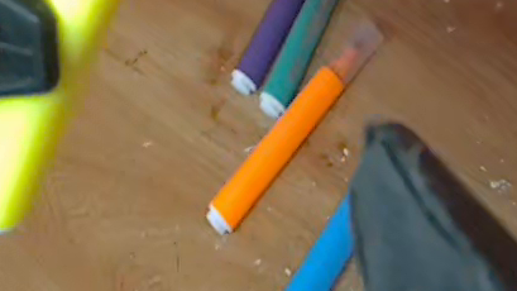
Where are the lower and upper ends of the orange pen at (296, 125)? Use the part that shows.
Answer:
(212, 226) and (376, 27)
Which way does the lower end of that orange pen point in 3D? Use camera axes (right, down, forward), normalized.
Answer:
[-0.69, 0.71, -0.16]
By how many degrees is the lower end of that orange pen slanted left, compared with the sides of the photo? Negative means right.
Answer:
39
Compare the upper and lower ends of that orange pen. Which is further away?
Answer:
upper
